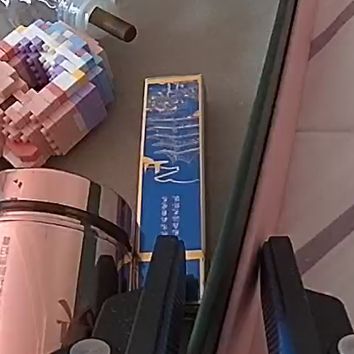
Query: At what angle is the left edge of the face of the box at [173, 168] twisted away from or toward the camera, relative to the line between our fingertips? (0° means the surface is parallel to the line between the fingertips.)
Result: away by 2°
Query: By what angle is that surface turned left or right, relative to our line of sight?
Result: left by 8°
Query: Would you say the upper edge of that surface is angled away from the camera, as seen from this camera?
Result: yes
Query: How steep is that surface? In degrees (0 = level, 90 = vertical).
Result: 3°
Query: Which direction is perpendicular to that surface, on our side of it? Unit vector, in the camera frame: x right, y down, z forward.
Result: [-0.11, -0.50, -0.86]
